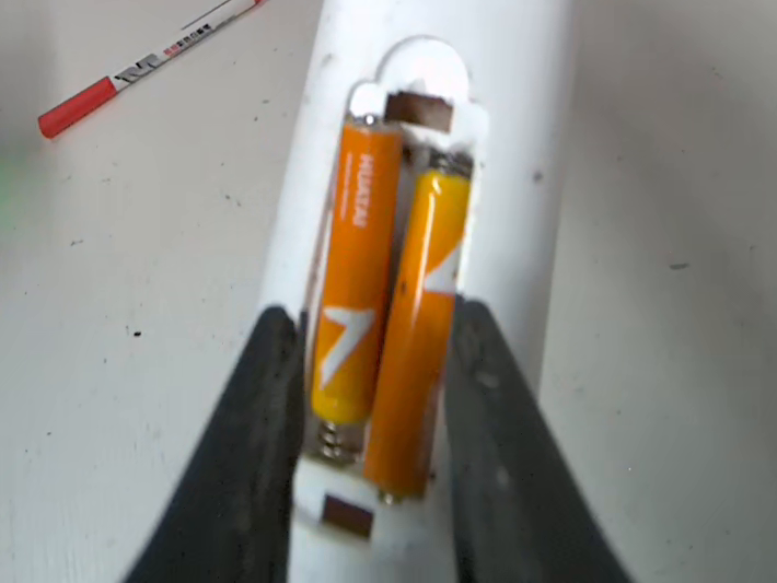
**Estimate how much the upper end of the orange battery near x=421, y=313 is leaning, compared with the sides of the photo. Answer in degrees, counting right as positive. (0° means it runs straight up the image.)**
10

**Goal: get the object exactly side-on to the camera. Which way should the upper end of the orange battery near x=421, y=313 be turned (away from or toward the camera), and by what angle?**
turn it away from the camera by 7 degrees

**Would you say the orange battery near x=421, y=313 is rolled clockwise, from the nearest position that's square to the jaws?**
yep

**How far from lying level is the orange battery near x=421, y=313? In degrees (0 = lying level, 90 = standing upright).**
29 degrees

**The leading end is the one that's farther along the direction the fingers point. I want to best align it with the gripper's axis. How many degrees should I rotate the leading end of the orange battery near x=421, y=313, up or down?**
turn it down by 45 degrees

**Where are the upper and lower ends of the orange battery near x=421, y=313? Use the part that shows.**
x=449, y=157 and x=388, y=496

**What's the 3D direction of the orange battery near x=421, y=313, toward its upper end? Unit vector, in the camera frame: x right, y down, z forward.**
(0.22, -0.97, -0.11)

